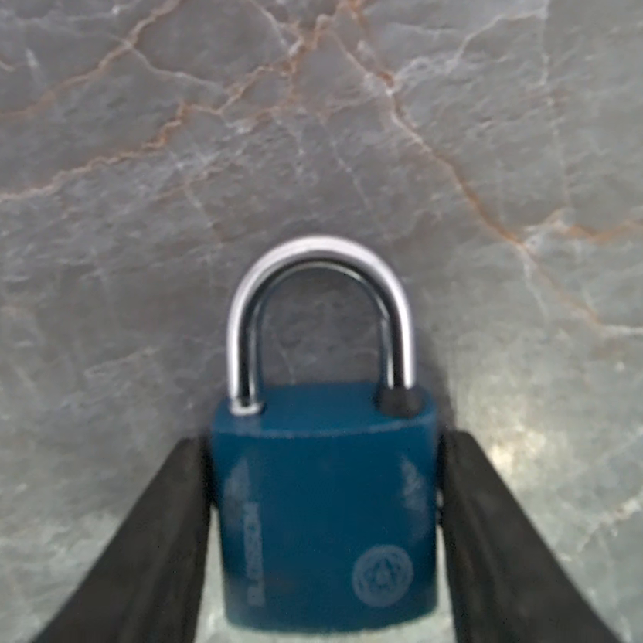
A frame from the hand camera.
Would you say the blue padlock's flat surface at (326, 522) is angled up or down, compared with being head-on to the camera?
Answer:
down
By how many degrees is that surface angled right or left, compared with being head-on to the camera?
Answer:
2 deg right
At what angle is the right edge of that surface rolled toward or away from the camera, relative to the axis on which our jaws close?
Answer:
0 deg
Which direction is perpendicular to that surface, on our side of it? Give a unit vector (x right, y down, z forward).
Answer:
[0.03, 0.34, -0.94]
